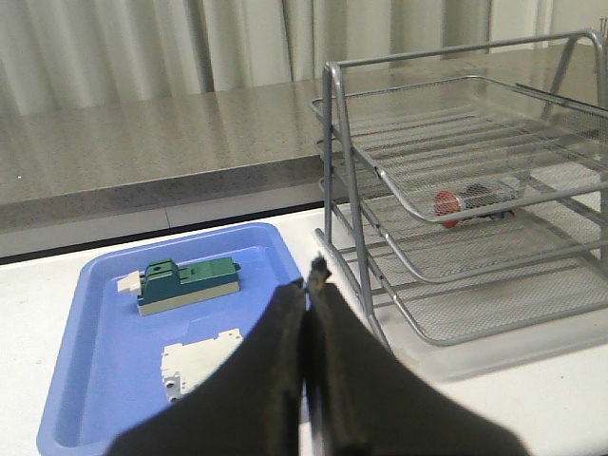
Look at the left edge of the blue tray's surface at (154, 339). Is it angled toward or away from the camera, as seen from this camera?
Away
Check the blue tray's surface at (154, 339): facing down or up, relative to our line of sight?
Up
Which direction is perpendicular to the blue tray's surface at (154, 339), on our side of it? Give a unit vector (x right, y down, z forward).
x=-0.08, y=-0.87, z=-0.48
